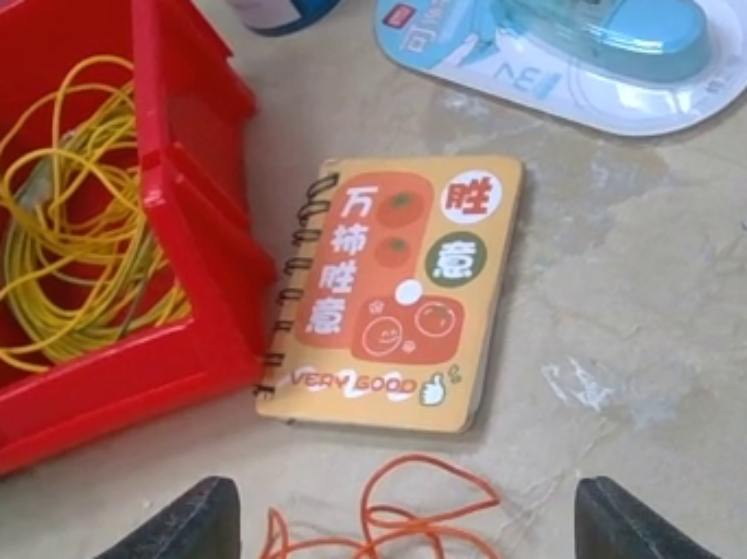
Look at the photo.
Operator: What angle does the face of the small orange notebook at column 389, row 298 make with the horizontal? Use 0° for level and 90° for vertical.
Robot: 3 deg
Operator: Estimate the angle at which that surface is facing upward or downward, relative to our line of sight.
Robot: 30 deg up
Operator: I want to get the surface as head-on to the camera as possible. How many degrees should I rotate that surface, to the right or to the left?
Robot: turn it 25 deg right
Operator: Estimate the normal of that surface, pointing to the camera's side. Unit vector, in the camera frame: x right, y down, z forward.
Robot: x=-0.39, y=-0.49, z=-0.78
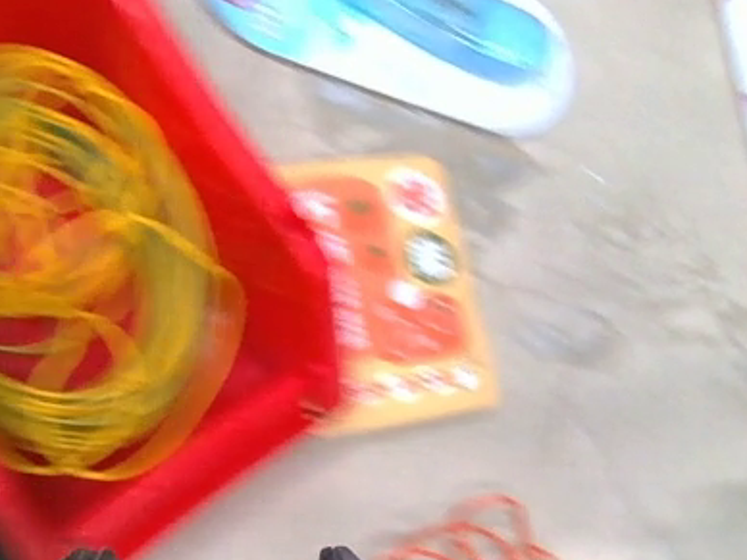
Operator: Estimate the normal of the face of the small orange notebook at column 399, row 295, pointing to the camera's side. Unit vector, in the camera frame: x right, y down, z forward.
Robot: x=0.43, y=-0.30, z=-0.85
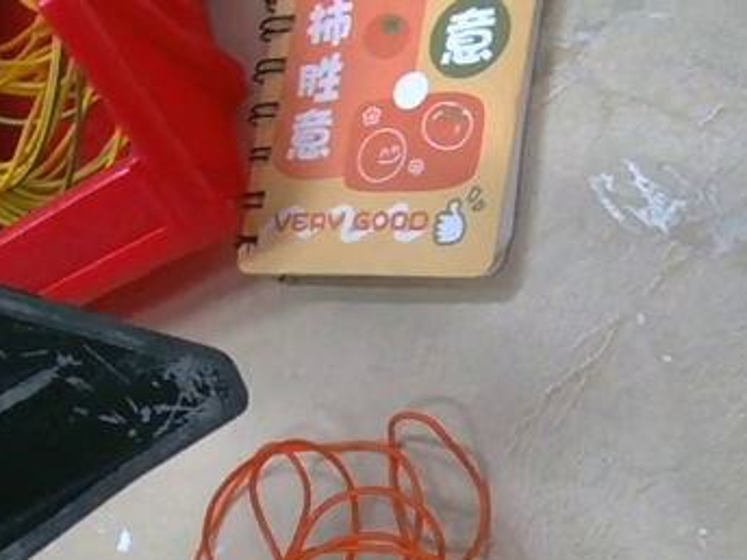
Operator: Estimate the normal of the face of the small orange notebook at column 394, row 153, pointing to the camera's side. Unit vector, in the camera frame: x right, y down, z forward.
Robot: x=-0.47, y=-0.29, z=-0.83
